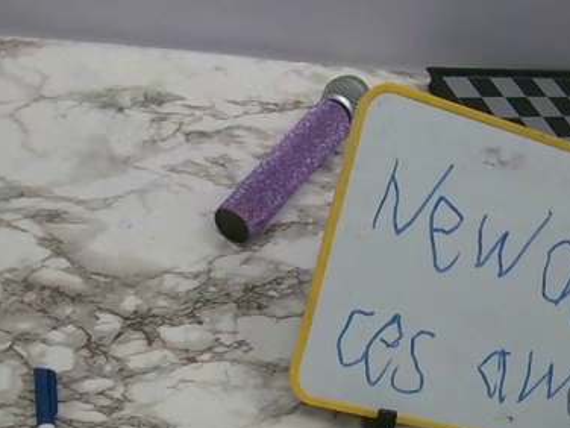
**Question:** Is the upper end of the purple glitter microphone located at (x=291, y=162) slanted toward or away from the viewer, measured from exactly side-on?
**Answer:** Away.

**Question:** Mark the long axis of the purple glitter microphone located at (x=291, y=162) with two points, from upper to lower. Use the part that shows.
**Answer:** (x=362, y=80) and (x=226, y=238)

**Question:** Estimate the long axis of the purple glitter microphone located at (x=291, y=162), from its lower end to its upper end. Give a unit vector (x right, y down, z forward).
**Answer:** [0.47, -0.56, 0.68]

